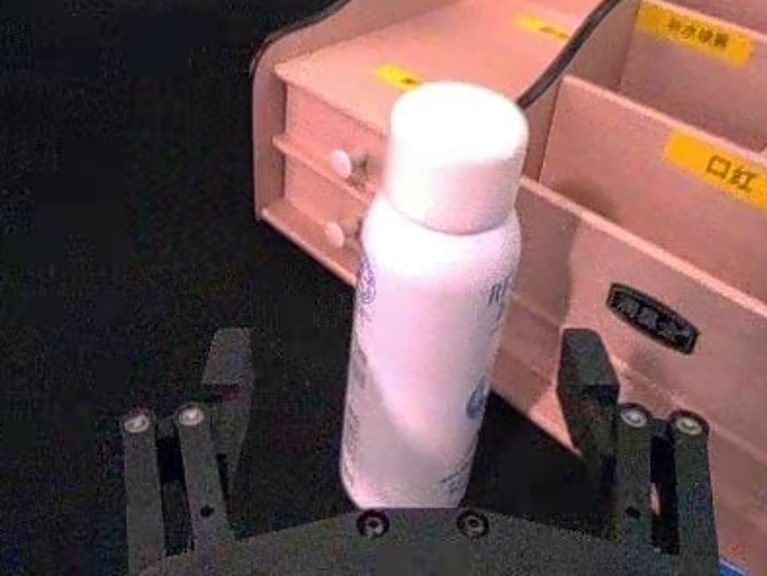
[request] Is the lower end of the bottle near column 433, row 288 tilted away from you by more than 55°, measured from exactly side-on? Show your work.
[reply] Ends: lower column 392, row 515; upper column 468, row 84
Axis, upper to lower (right, down, forward): x=-0.11, y=0.77, z=0.63
Result: no
